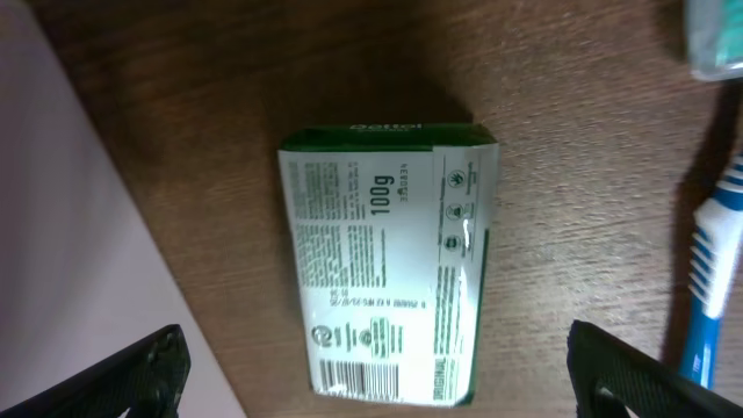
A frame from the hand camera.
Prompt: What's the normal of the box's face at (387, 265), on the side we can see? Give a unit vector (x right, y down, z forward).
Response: (-0.10, 0.38, -0.92)

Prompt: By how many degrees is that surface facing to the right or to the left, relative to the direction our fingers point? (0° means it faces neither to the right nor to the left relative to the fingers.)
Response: 6 deg to the left

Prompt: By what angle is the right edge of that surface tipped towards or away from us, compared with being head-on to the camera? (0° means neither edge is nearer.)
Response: 5 deg towards us

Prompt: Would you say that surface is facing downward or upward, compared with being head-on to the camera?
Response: downward

